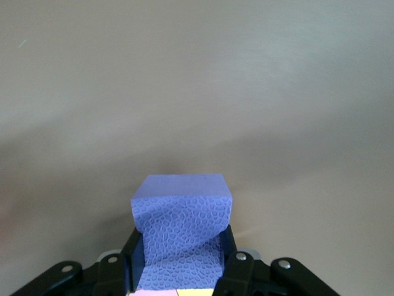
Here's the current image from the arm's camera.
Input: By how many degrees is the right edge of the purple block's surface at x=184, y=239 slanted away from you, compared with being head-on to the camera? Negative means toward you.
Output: -5
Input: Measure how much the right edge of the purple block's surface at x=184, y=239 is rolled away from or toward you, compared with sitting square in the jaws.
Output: toward by 2 degrees
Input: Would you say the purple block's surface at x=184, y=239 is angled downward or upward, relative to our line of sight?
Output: down
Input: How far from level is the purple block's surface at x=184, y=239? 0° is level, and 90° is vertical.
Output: 2 degrees
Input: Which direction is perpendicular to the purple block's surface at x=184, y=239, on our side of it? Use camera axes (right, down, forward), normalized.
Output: (-0.03, 0.10, -0.99)
